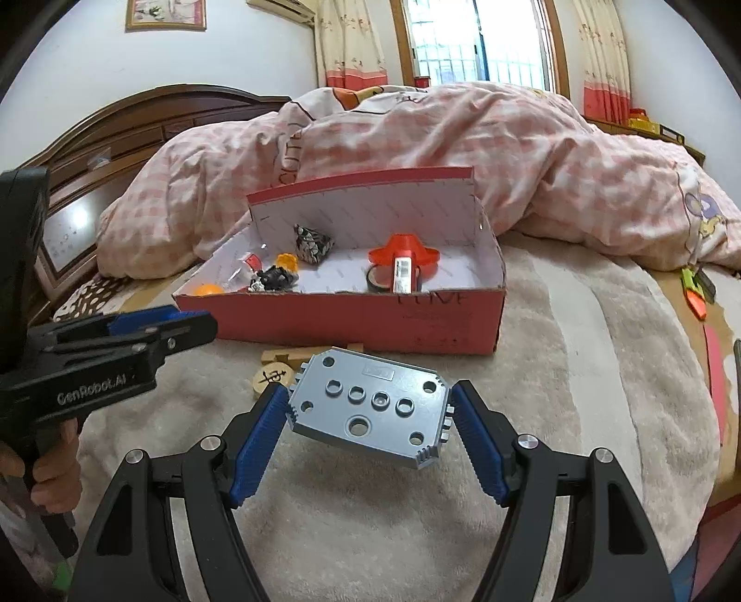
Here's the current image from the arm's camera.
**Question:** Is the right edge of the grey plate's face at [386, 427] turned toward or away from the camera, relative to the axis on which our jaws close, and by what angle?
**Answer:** toward the camera by 3 degrees

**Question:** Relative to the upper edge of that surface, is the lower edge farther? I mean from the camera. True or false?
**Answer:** false

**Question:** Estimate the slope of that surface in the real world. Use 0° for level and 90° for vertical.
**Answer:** 9 degrees

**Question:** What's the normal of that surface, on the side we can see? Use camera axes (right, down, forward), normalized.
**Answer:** x=-0.04, y=-0.72, z=-0.69

